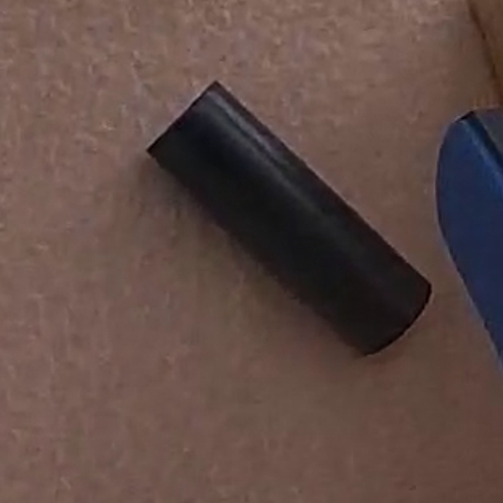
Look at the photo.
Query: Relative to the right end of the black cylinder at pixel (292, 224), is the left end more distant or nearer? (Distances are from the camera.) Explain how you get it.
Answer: Ends: left (181, 114); right (404, 332)
Axis, right to left (right, down, forward): x=-0.69, y=-0.70, z=-0.16
Result: nearer
